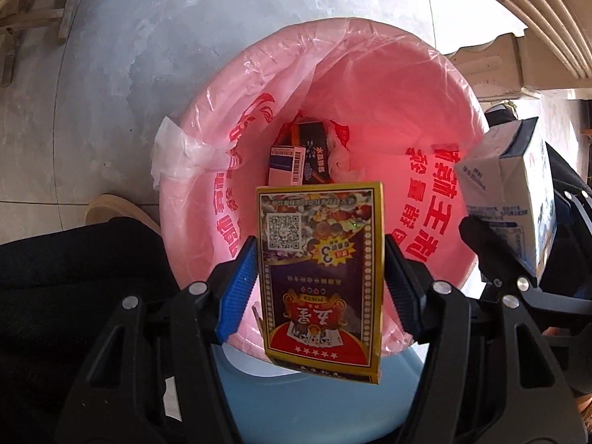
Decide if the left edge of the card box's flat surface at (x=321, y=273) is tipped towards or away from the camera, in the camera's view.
away from the camera
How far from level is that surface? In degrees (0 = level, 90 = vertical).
40 deg
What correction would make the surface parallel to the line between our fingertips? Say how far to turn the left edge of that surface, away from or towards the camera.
turn it towards the camera by 18 deg
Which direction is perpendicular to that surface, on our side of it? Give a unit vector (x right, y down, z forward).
(-0.39, 0.01, -0.92)
